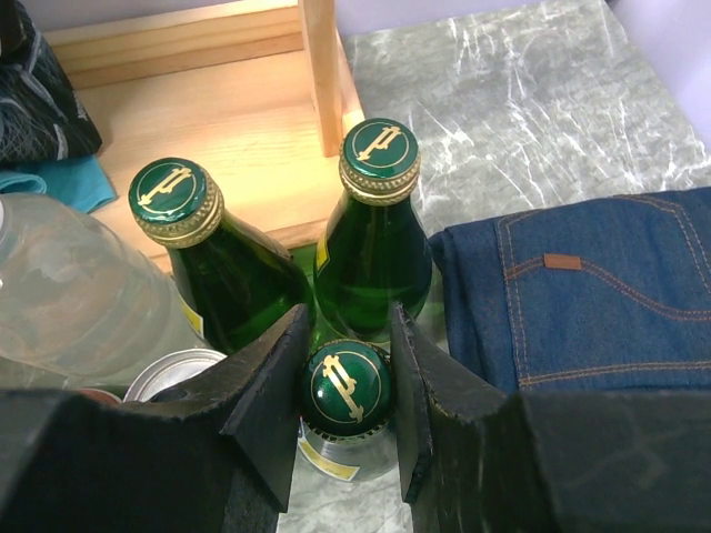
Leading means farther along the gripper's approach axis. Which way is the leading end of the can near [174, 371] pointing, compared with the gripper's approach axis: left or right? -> Right
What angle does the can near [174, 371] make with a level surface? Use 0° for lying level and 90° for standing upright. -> 1°
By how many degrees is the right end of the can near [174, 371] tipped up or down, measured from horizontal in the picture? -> Up by 26°
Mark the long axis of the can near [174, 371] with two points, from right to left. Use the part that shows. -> [222, 348] and [122, 396]
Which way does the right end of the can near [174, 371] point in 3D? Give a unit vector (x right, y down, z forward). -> x=0.89, y=-0.42, z=0.16
